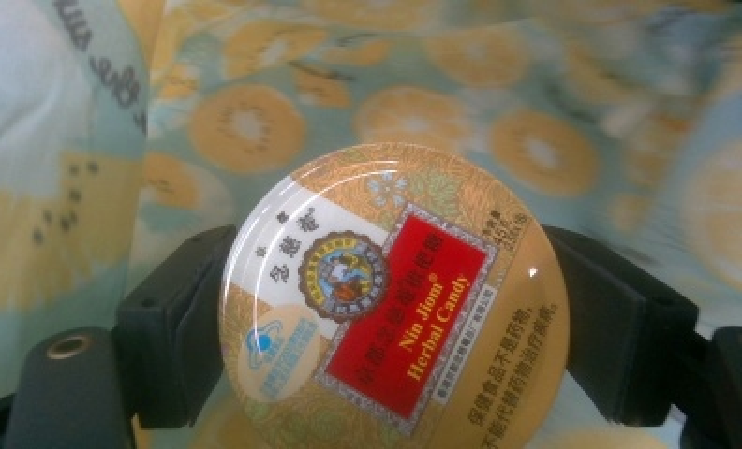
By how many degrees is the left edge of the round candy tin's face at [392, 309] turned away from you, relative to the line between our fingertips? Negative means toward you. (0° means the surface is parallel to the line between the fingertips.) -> 0
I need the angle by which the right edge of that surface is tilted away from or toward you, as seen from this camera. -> 7 degrees away from me
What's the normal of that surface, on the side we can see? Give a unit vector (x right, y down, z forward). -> (0.06, -0.11, -0.99)
